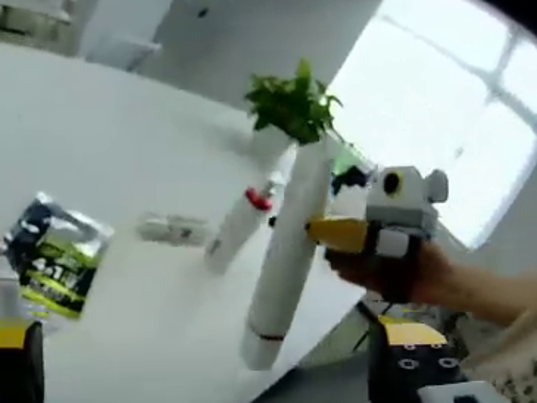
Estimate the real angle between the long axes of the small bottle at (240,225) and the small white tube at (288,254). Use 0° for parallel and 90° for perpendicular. 26°
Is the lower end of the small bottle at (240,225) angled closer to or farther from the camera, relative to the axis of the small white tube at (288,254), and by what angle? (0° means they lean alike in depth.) 17° farther from the camera
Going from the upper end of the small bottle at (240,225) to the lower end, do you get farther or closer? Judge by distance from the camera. farther
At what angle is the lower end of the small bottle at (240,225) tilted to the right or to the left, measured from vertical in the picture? 35° to the left
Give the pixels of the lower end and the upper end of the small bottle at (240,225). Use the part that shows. (208,268) and (270,181)
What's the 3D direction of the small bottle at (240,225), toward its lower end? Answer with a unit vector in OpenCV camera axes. [-0.55, 0.78, 0.30]
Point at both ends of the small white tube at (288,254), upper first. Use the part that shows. (317,137) and (248,367)
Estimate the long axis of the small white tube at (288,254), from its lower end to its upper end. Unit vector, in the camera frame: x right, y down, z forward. [0.25, -0.97, -0.04]
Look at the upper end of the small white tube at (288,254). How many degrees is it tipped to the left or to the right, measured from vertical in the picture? 17° to the right
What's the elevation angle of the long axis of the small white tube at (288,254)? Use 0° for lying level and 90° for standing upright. 62°
